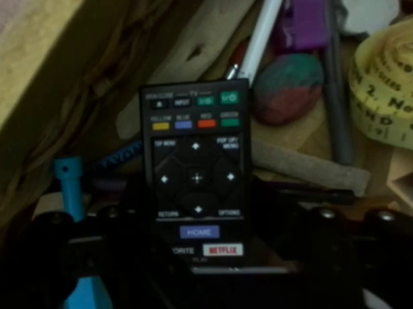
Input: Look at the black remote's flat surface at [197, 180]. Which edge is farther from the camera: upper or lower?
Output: The lower edge
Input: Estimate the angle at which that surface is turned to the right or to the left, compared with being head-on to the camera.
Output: 4° to the right
